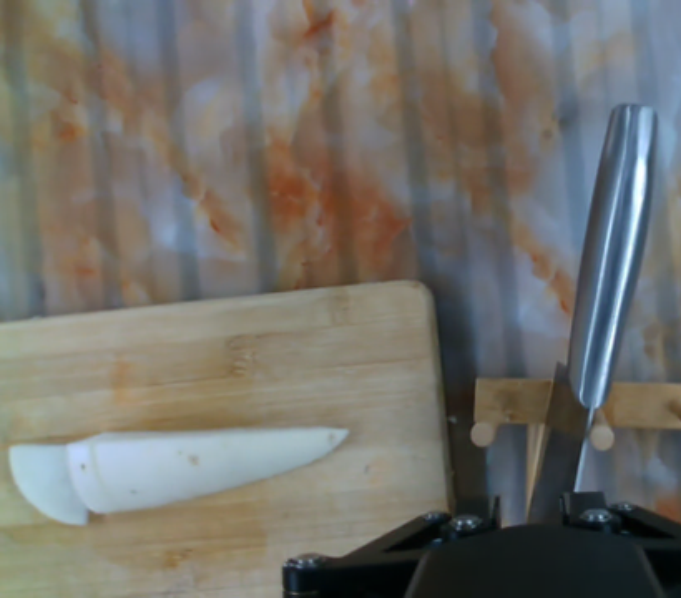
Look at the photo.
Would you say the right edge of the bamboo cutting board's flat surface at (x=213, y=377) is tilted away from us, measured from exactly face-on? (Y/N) N
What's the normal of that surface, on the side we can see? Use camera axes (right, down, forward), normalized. (-0.27, -0.03, -0.96)
